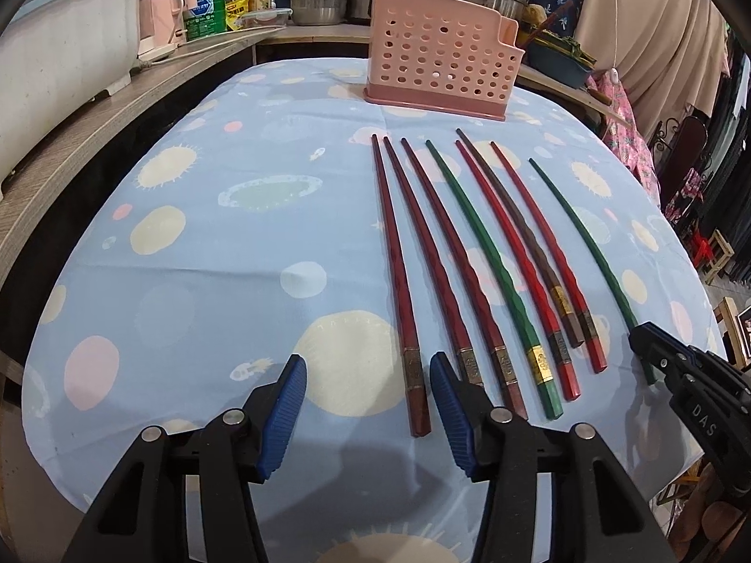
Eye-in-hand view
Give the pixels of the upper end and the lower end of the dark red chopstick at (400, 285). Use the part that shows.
(373, 134) and (421, 436)
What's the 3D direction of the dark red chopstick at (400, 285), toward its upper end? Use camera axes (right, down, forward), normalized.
[-0.09, -0.82, 0.57]
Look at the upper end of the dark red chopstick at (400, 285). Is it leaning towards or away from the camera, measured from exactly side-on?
Away from the camera
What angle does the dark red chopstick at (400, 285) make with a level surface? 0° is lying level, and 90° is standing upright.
0°
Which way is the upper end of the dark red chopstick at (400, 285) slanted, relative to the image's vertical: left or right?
Left
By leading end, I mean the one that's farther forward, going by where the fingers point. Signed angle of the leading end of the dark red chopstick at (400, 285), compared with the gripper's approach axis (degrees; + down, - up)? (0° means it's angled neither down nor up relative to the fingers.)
-40
